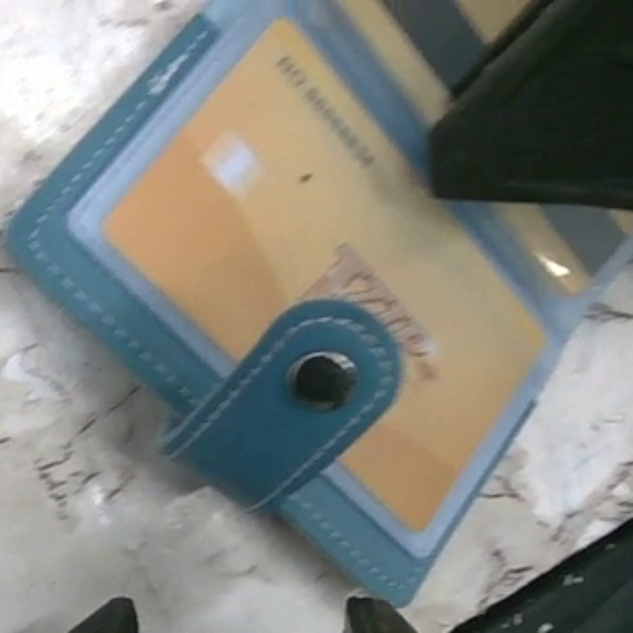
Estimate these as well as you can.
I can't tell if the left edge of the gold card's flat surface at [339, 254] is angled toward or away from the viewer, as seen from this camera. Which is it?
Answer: Toward the viewer
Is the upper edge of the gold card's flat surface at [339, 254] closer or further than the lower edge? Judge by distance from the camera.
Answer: Further
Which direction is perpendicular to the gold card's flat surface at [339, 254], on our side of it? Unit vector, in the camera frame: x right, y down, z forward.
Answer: [0.48, -0.08, -0.87]
